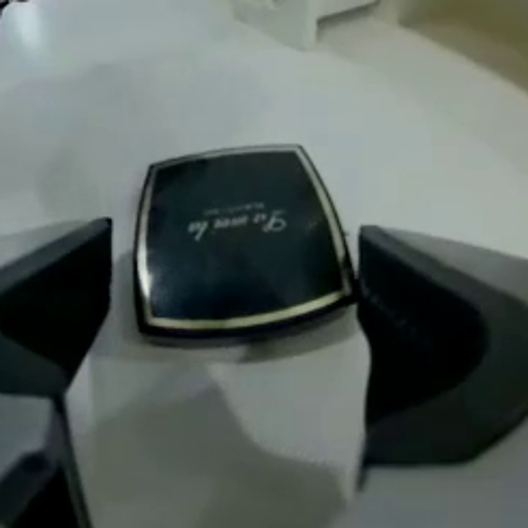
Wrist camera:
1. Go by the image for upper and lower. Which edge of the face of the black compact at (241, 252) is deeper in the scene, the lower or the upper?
Upper
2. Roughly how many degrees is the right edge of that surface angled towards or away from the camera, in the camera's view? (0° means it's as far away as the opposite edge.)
3° towards
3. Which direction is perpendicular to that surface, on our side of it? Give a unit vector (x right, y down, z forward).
(0.00, -0.33, -0.94)
